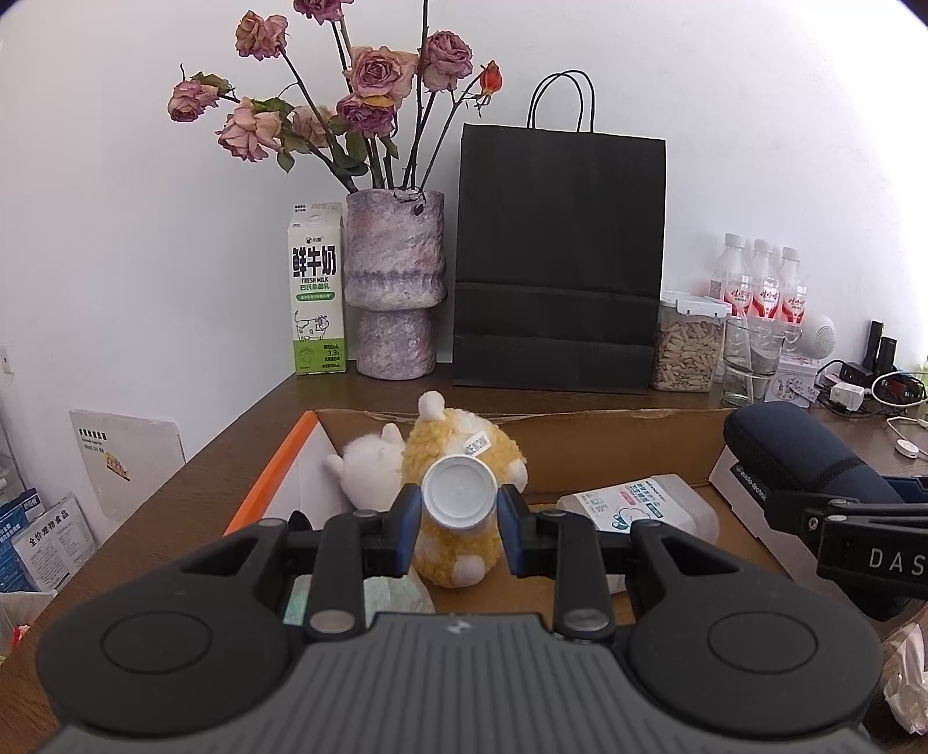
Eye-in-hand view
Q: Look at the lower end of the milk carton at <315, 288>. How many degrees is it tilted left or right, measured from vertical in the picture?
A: 1 deg right
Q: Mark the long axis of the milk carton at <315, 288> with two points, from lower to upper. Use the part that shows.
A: <318, 373> and <316, 203>
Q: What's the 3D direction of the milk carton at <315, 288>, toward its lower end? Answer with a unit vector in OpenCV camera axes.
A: (-0.04, 0.96, 0.29)
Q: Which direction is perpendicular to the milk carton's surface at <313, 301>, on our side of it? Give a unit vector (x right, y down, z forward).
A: (0.18, 0.30, -0.94)
